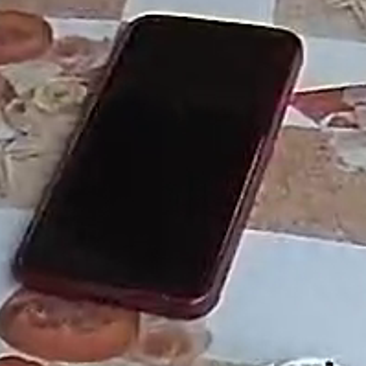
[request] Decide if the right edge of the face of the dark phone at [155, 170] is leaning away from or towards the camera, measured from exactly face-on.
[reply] towards the camera
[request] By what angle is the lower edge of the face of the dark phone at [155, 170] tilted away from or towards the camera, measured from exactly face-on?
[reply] 45 deg towards the camera
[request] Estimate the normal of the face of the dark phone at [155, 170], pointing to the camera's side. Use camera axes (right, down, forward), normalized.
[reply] (-0.11, -0.69, -0.72)
